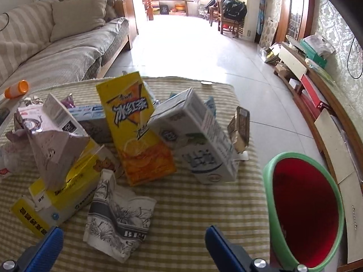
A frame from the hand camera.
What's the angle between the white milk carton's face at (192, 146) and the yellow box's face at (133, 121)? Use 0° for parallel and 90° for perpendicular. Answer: 60°
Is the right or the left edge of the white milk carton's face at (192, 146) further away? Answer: The left edge
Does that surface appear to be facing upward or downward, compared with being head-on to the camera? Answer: Downward
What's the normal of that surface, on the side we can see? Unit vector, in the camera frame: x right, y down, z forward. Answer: [-0.29, 0.69, -0.66]
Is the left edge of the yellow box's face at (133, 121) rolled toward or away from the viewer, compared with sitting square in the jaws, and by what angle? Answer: Away from the viewer by 3°
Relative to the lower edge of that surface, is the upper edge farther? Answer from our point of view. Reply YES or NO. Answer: YES
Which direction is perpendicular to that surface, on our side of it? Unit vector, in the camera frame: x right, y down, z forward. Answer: [0.21, -0.11, -0.97]
